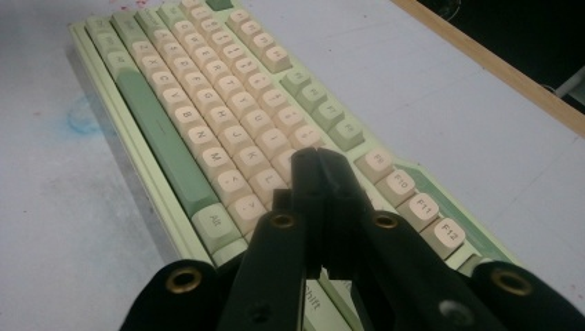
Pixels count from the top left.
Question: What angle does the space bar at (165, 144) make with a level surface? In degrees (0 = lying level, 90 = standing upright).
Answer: 0 degrees.

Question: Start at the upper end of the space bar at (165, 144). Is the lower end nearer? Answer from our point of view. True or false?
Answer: True.

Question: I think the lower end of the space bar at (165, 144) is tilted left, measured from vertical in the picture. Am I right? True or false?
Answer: False.

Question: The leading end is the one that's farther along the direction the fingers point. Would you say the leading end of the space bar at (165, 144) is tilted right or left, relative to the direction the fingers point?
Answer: Left.

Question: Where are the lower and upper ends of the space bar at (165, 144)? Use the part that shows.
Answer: (203, 209) and (124, 72)

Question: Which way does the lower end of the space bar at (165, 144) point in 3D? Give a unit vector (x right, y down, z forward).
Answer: [0.57, 0.72, -0.39]

